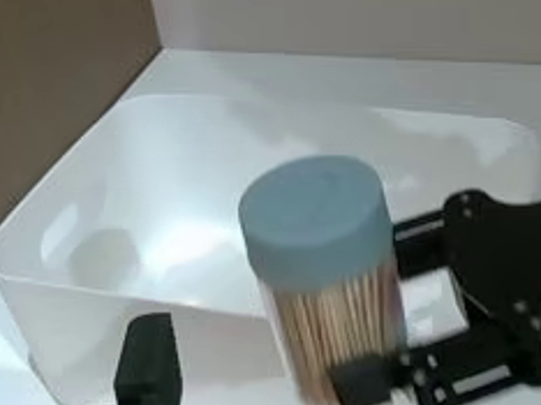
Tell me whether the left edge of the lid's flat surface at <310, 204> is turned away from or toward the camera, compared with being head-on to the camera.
away

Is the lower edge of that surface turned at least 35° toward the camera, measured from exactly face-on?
yes

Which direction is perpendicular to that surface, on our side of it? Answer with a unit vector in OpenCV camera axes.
x=-0.20, y=-0.77, z=-0.60

